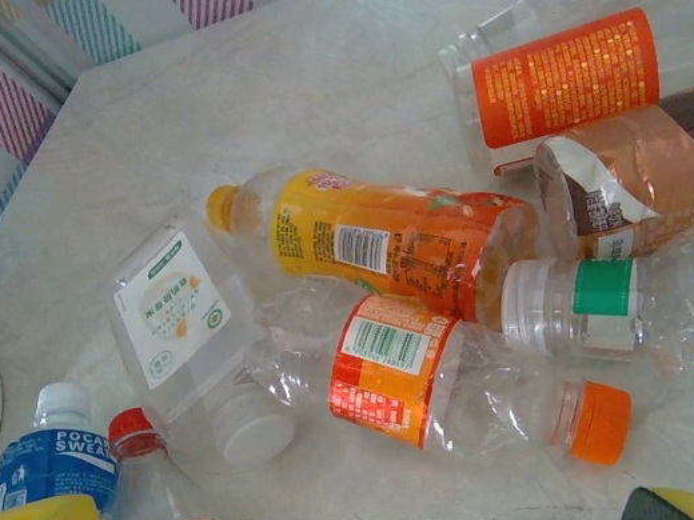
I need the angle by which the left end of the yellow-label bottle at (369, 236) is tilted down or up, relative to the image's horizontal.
Up by 12 deg
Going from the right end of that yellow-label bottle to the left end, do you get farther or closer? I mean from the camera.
Farther
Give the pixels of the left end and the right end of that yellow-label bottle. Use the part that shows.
(209, 203) and (530, 270)
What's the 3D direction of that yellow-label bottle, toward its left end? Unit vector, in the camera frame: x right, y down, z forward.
(-0.75, -0.19, 0.63)
